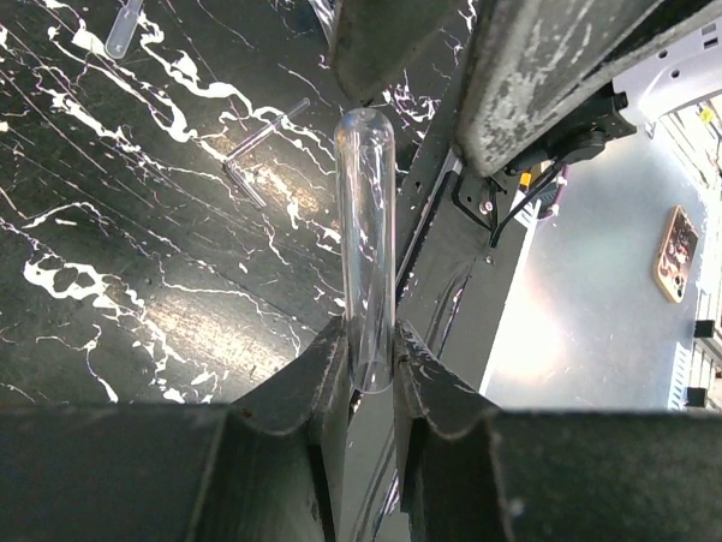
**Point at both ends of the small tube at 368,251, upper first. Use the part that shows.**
365,108 and 371,392

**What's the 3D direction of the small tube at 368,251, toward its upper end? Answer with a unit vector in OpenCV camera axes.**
x=-0.03, y=-0.83, z=-0.56

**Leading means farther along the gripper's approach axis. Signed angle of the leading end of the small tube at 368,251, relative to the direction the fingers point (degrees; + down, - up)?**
-74

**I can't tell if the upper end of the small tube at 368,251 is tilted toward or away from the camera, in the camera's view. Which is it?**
Toward.

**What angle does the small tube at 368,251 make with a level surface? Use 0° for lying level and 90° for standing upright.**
35°.

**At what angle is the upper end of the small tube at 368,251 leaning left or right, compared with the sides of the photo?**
Left by 1°.

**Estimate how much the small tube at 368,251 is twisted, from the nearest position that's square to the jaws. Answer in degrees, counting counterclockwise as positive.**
1

